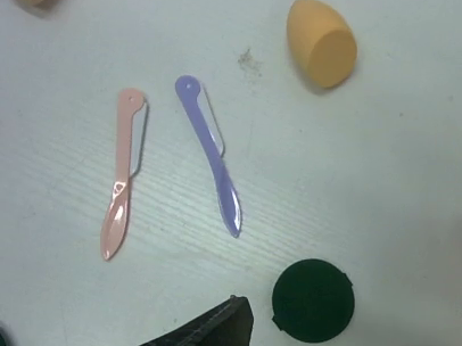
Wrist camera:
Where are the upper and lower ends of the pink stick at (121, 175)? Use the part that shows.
(129, 87) and (114, 260)
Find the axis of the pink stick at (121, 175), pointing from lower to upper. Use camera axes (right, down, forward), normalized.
[0.09, -0.97, 0.21]
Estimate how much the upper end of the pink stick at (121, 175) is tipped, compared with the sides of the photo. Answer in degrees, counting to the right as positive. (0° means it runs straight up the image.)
5
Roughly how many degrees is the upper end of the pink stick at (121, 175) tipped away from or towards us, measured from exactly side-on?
Away by 11 degrees.
